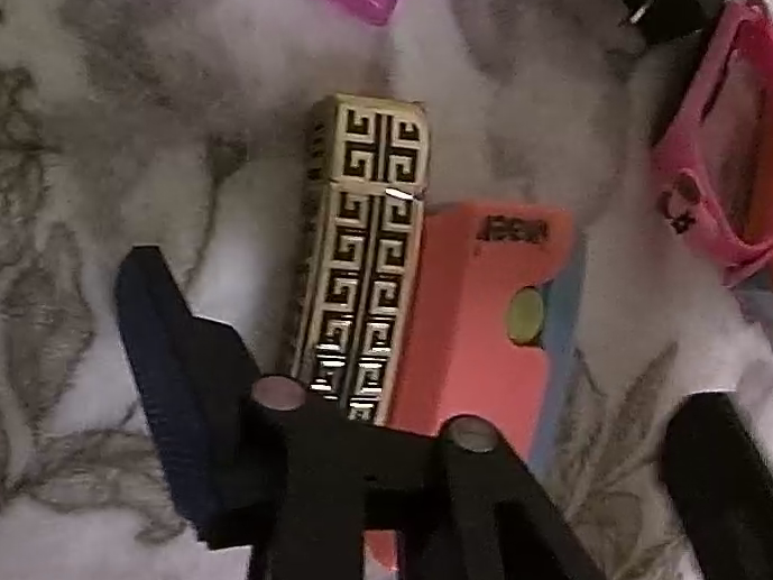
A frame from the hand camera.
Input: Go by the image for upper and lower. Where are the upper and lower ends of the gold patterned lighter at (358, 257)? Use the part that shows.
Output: (368, 94) and (335, 417)
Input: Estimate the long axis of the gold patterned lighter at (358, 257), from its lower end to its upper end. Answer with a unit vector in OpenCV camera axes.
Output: x=0.09, y=-0.99, z=-0.06
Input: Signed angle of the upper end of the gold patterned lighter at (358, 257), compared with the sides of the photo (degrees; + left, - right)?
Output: -6
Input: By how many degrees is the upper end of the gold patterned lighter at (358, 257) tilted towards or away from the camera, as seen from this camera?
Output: Towards by 1 degree.
